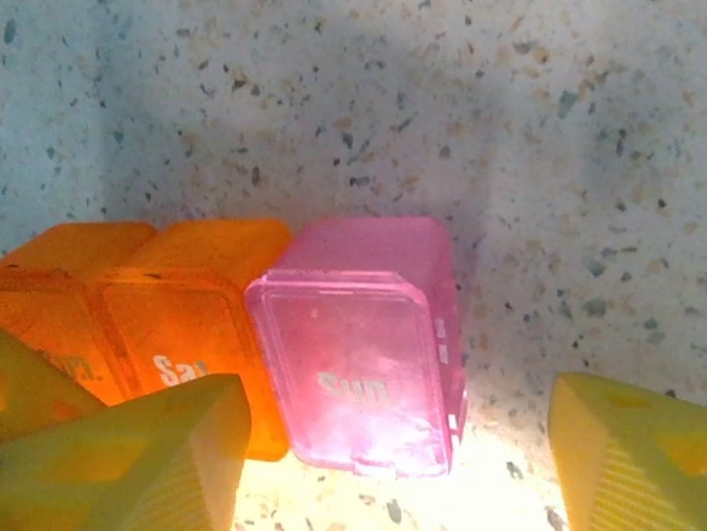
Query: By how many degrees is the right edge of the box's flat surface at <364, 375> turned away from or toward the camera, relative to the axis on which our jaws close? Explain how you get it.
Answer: Normal (right, down, forward): (-0.26, 0.47, -0.84)
Line between the fingertips: (1.00, -0.01, -0.07)
Result: 12 deg toward
